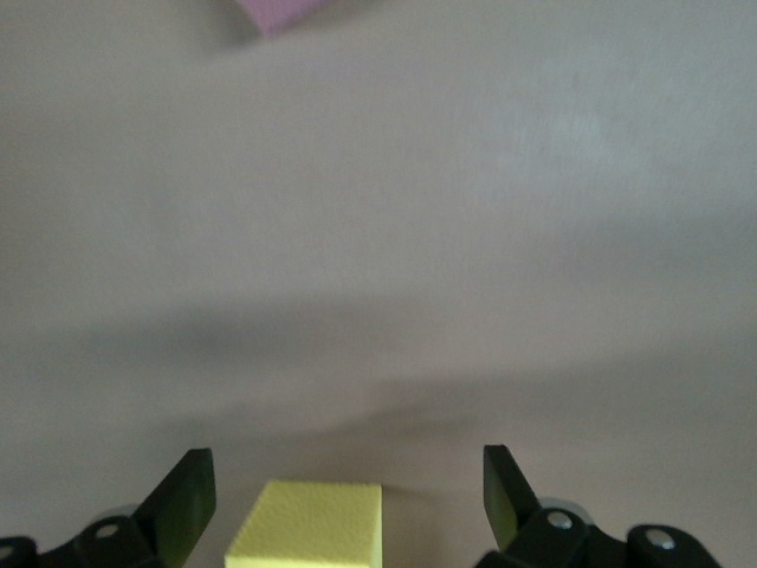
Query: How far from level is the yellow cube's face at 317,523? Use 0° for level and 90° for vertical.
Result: 85 degrees.
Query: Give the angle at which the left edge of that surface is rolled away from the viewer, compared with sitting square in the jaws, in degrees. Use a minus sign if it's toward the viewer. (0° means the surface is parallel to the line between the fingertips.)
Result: -3
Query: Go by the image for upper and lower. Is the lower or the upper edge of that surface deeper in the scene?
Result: The upper edge.
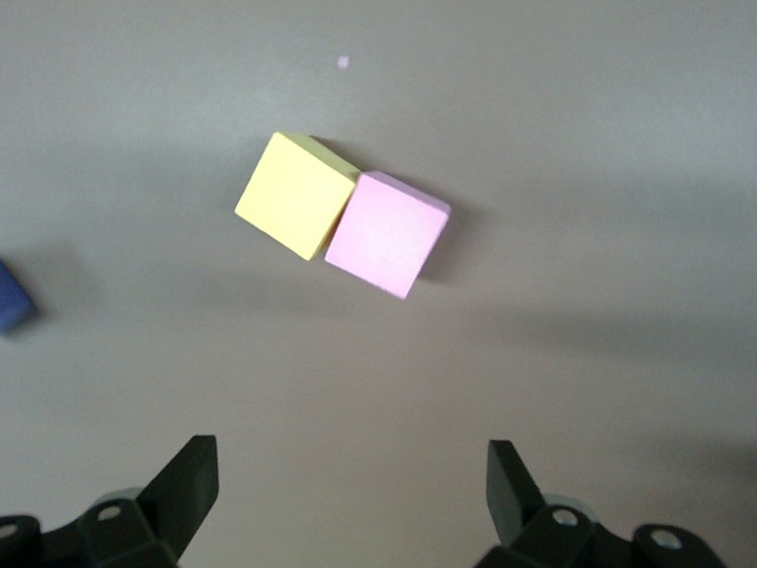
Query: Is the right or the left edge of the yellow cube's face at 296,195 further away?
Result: The left edge.
